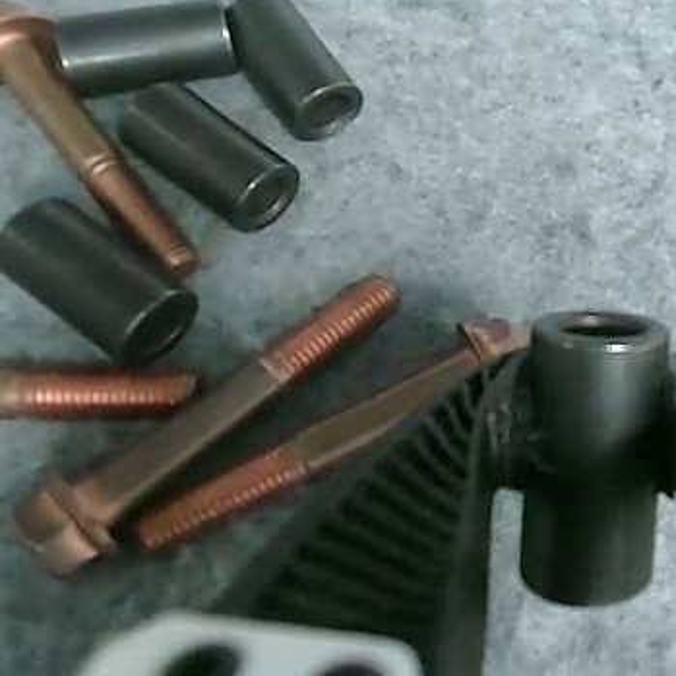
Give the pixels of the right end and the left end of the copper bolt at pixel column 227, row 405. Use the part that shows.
column 393, row 284 and column 31, row 549
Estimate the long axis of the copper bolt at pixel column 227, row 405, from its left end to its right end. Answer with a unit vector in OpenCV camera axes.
x=0.76, y=-0.58, z=0.28
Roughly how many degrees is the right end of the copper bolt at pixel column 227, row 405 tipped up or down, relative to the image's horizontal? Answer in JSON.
{"direction": "up", "degrees": 36}
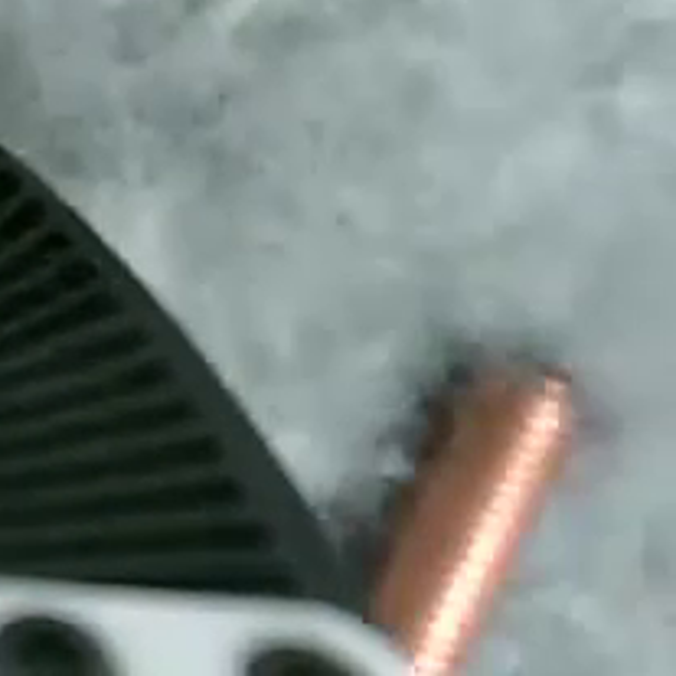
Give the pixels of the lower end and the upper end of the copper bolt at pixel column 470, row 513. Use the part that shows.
column 398, row 665 and column 538, row 364
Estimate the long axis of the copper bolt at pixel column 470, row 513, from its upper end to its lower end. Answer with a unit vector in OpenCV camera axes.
x=-0.40, y=0.88, z=0.27
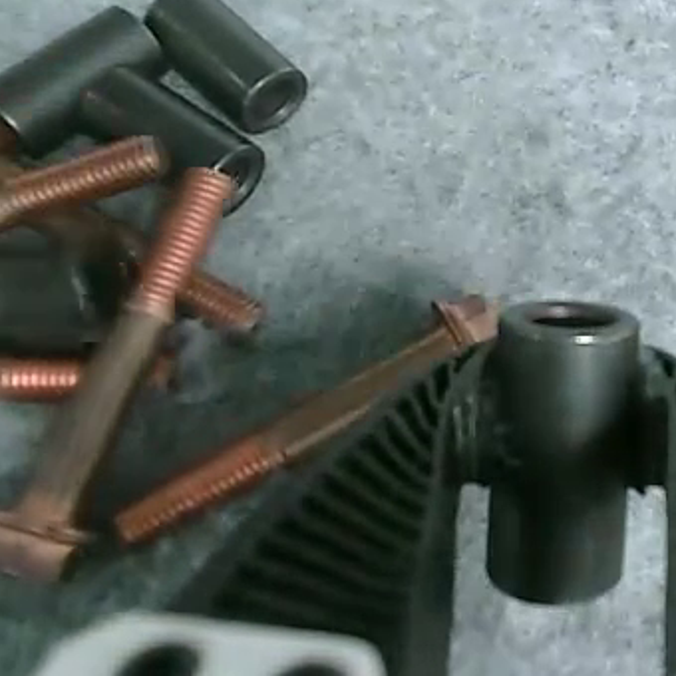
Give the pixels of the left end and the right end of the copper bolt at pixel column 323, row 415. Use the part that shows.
column 121, row 540 and column 494, row 308
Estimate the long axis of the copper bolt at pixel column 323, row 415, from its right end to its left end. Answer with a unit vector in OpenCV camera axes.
x=-0.86, y=0.51, z=-0.04
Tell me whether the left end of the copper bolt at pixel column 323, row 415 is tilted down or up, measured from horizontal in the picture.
Down
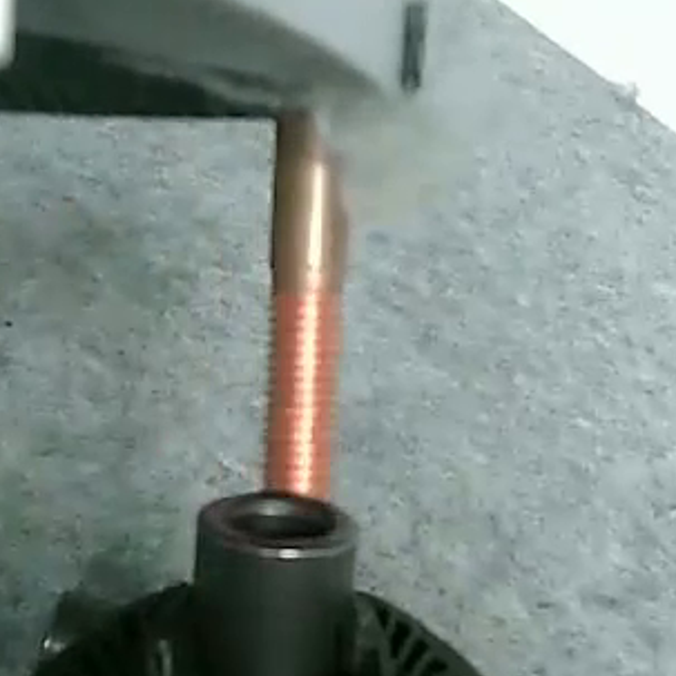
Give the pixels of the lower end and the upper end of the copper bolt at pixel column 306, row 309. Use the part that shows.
column 298, row 495 and column 313, row 115
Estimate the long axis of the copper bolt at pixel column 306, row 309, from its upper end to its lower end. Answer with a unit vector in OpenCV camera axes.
x=-0.05, y=0.95, z=0.32
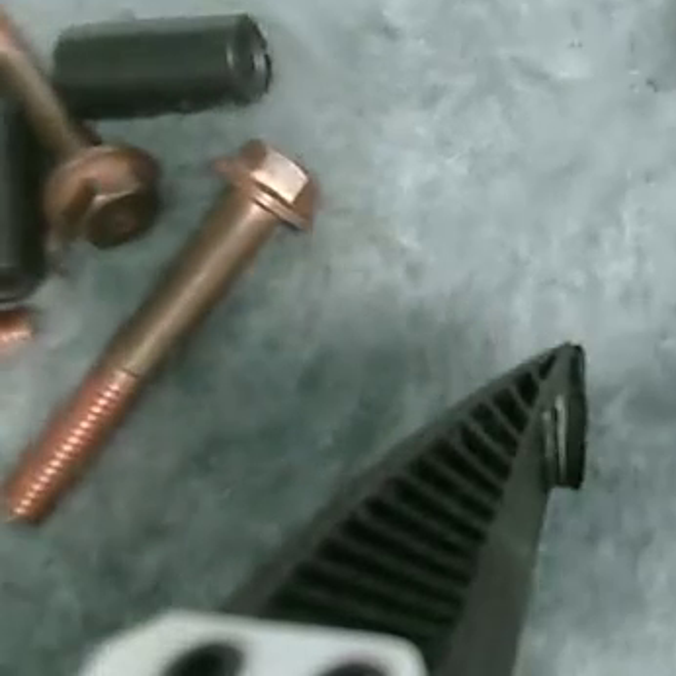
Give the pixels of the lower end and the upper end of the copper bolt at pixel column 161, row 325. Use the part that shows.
column 13, row 519 and column 291, row 160
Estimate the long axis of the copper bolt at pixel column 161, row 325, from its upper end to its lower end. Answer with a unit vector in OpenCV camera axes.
x=-0.56, y=0.82, z=0.12
